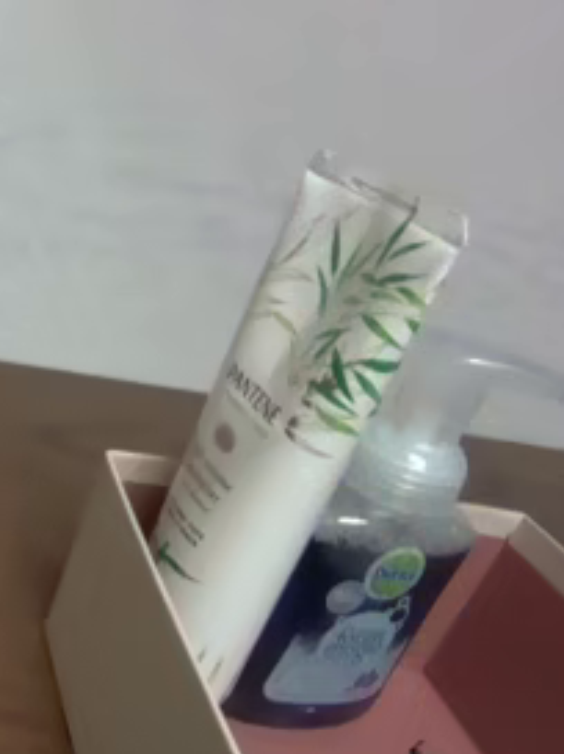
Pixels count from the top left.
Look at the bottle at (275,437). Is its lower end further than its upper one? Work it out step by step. Ends: lower (168,674); upper (391,173)
Axis, upper to lower (right, down, forward): (-0.36, 0.91, 0.22)
Result: Yes.
